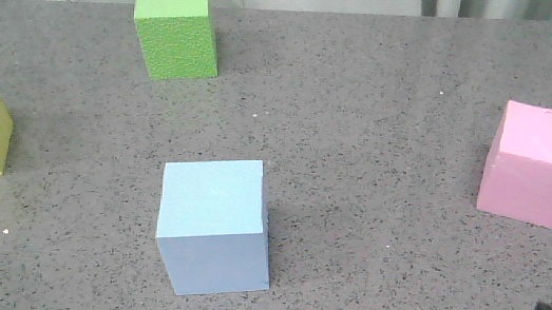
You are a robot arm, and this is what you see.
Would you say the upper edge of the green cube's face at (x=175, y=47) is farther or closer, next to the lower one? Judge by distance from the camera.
closer
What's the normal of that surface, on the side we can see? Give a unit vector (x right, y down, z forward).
x=0.09, y=0.69, z=-0.72
